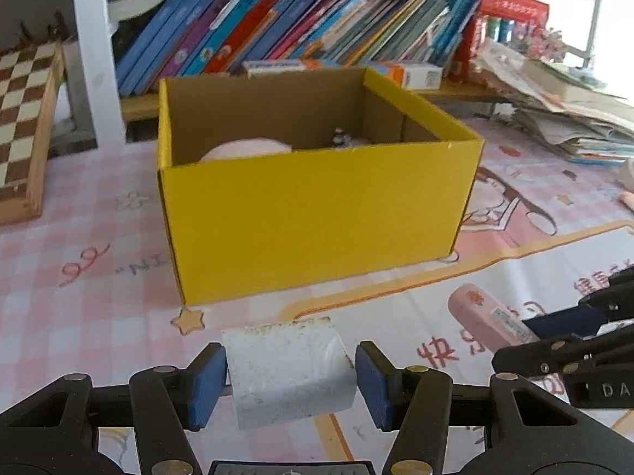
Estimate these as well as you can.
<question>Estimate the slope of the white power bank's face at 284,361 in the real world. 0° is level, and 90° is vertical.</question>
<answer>3°</answer>
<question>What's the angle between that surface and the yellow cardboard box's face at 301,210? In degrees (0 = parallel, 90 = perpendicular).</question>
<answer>89°</answer>
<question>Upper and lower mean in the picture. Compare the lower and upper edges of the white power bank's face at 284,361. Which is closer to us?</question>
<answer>lower</answer>
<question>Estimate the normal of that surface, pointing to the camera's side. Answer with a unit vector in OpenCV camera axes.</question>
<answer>[0.02, -0.79, -0.62]</answer>
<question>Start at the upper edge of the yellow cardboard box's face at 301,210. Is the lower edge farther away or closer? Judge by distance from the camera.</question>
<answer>farther away</answer>
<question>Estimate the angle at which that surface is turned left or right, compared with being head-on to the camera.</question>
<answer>right by 21°</answer>
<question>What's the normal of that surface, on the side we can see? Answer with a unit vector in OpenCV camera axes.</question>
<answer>[0.32, 0.61, -0.73]</answer>
